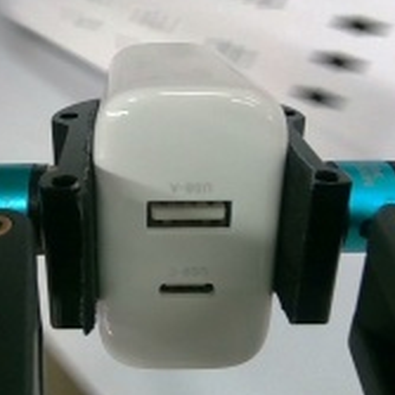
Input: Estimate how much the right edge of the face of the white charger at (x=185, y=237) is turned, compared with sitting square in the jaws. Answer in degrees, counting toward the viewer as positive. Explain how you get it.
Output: Normal (right, down, forward): [0.13, 0.38, -0.91]
Line between the fingertips: [0.99, 0.00, 0.15]
Result: 0
